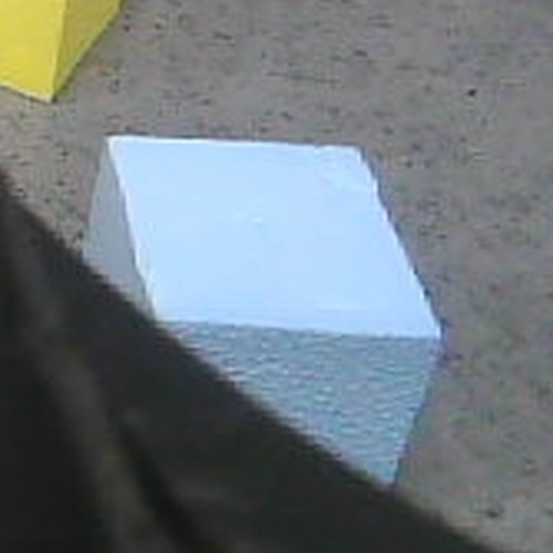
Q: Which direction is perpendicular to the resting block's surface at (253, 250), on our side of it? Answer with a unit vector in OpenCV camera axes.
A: [0.22, -0.71, -0.67]
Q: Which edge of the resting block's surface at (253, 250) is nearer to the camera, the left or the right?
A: Left
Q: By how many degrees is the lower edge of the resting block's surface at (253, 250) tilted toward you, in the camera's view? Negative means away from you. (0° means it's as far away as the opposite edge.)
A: 47
